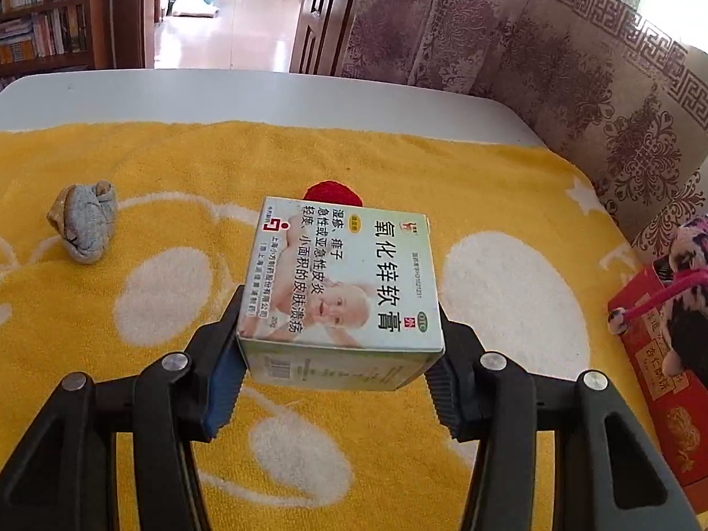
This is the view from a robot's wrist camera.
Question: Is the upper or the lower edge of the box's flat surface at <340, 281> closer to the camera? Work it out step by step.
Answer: Normal (right, down, forward): (0.15, -0.48, -0.86)
Result: the lower edge

